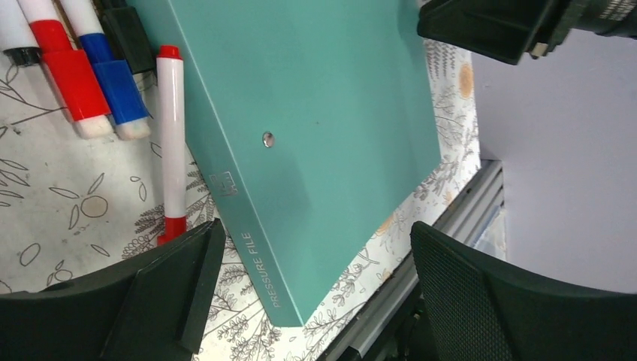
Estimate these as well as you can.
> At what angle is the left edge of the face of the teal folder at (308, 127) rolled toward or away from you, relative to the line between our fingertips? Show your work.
Normal (right, down, forward): (0.75, 0.02, -0.66)
Line between the fingertips: (1.00, 0.00, 0.00)
Result: 49 deg toward me
